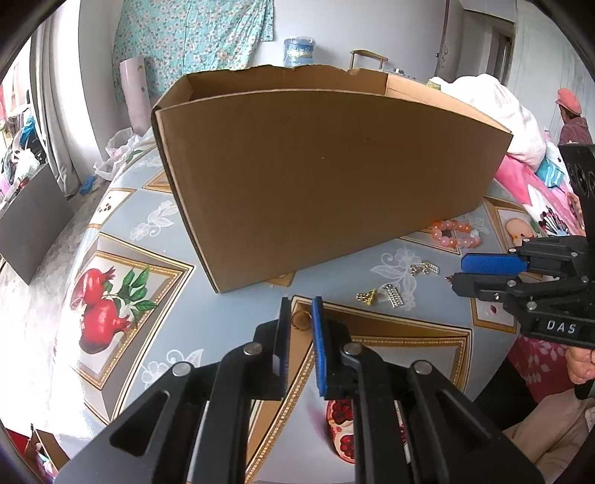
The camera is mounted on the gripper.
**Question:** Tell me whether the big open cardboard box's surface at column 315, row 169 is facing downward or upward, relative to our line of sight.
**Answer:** downward

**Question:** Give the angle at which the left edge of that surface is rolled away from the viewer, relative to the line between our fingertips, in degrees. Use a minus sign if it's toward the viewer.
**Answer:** -21

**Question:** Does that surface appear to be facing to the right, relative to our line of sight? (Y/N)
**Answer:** Y

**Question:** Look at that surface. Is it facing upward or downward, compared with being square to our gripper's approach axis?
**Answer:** downward

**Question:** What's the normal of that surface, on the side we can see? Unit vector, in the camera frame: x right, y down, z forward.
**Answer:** (0.37, 0.72, -0.59)

